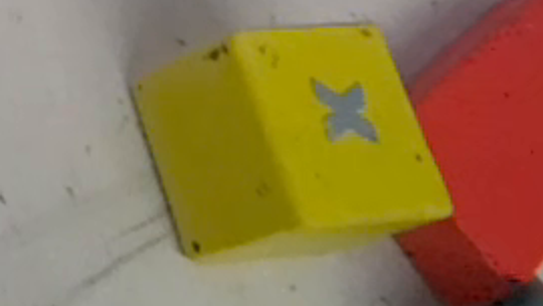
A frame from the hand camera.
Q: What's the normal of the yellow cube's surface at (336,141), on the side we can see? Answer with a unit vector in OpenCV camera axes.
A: (0.59, -0.27, -0.76)
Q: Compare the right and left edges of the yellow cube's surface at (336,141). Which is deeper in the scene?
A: Right
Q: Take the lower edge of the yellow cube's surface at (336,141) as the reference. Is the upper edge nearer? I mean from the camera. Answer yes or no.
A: No
